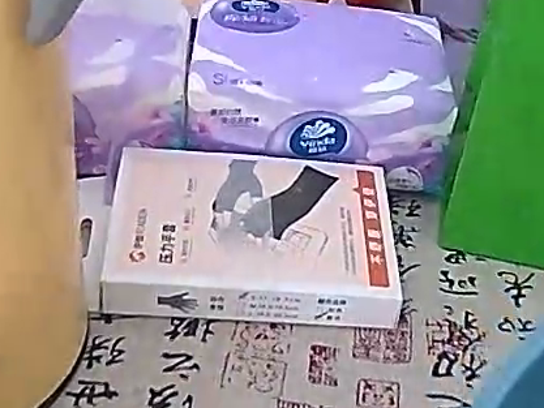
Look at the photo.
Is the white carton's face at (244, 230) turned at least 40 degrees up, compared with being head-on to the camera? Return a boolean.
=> true
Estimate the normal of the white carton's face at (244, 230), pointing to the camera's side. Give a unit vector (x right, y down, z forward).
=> (0.11, -0.76, -0.64)
